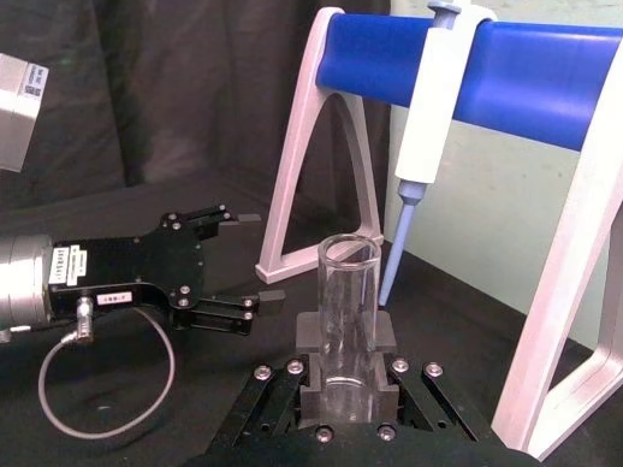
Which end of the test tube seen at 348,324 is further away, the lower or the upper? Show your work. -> Ends: upper 351,235; lower 344,424
Axis, lower to upper (right, down, forward): [0.02, -0.95, -0.30]
Result: Lower.
